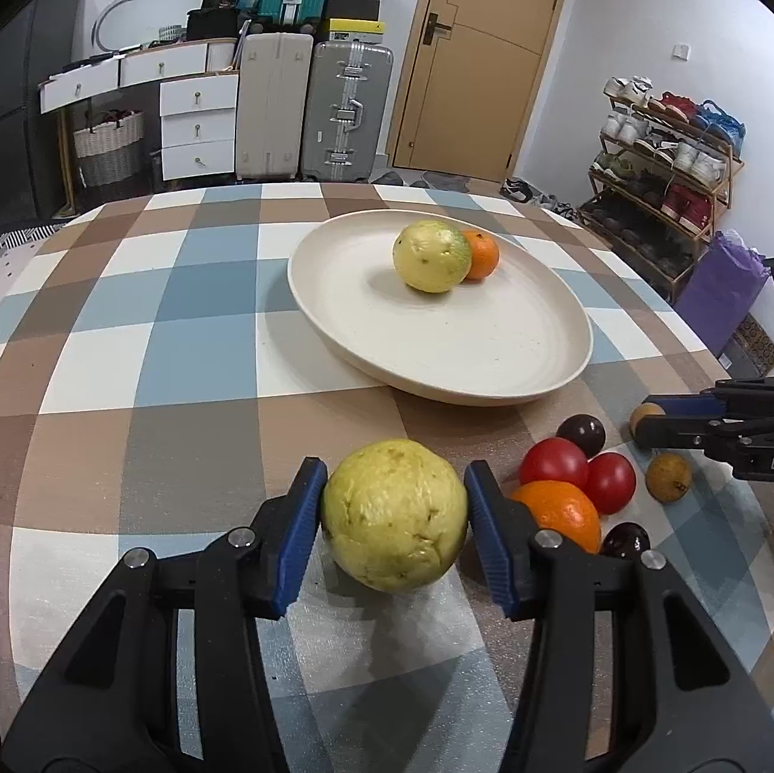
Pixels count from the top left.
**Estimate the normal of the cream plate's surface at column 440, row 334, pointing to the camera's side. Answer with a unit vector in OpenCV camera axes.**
x=0.17, y=-0.64, z=-0.75

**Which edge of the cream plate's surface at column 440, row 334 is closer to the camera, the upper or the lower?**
the lower edge

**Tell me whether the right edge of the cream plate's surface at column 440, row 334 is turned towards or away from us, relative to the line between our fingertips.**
away

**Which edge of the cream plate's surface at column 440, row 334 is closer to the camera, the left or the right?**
the left edge

